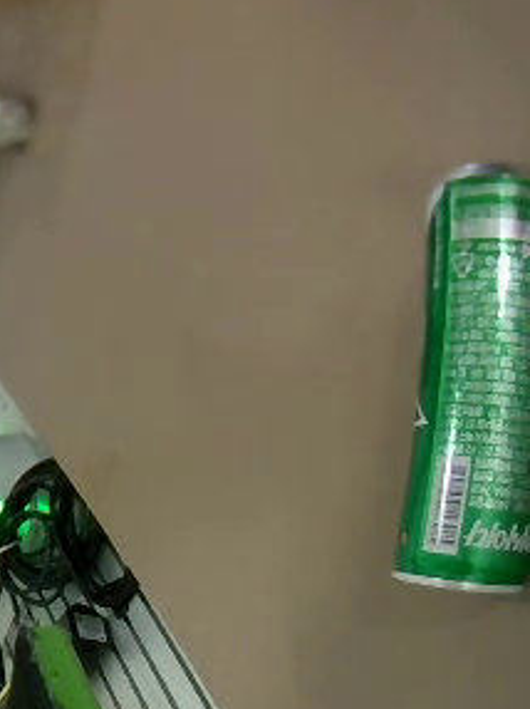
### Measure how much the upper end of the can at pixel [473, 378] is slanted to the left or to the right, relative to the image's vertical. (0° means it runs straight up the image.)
3 deg right.

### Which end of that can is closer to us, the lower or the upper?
Lower.

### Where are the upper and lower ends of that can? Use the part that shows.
[471, 167] and [452, 588]

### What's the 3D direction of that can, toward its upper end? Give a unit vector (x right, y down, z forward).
(0.08, -0.98, 0.17)

